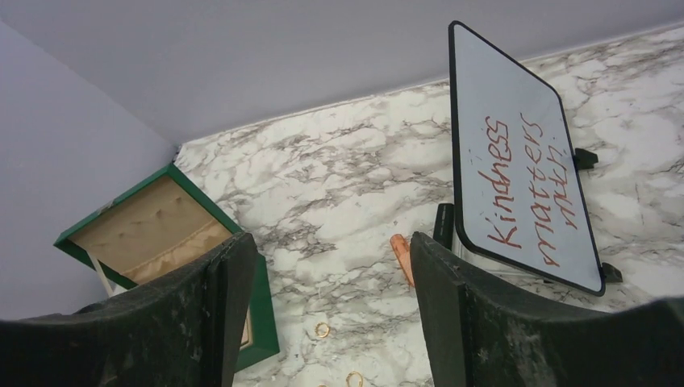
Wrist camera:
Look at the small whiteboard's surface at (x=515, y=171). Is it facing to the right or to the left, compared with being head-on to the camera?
to the right
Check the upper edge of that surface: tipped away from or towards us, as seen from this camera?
away from us
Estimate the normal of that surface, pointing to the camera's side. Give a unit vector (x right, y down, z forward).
[0.50, -0.36, -0.79]
